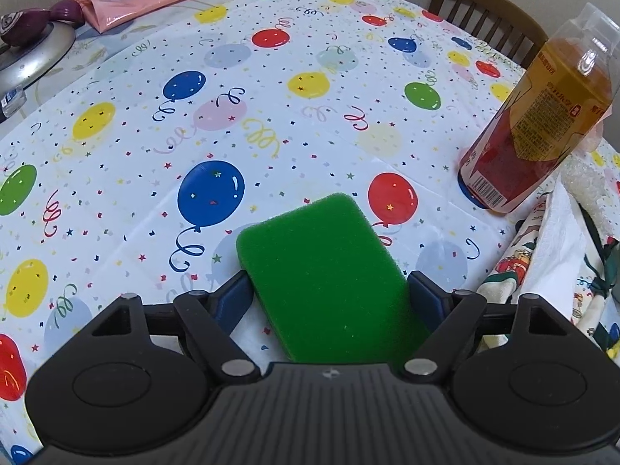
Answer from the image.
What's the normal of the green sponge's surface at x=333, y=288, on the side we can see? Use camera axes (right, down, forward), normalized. [0.04, -0.44, -0.90]
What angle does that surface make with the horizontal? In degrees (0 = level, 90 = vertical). 7 deg
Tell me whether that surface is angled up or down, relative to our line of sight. up
